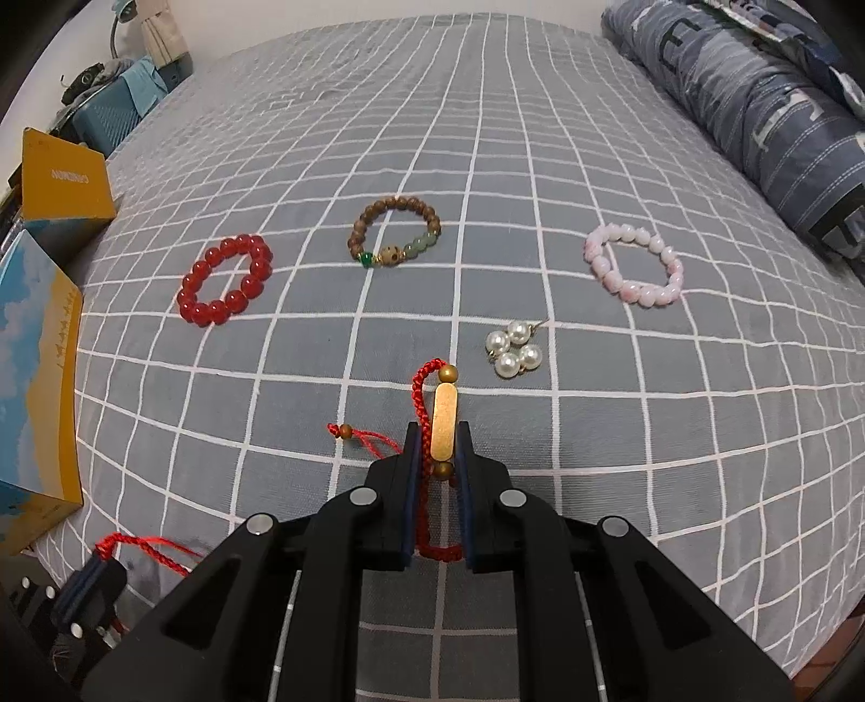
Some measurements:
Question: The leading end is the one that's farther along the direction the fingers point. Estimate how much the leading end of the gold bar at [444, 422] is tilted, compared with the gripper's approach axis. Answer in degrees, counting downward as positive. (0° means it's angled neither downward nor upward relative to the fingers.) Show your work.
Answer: Ends: upper [446, 382]; lower [441, 461]
Axis, lower to upper (right, down, forward): [0.07, -0.91, 0.40]
Fingers: [0.02, -0.25, 0.97]
Result: -52

